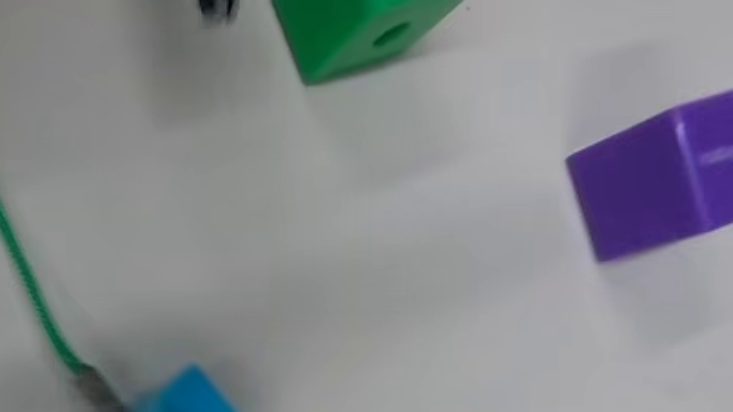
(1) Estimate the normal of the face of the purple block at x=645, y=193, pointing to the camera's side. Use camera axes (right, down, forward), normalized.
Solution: (-0.62, 0.13, -0.77)
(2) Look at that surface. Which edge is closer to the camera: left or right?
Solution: The right edge
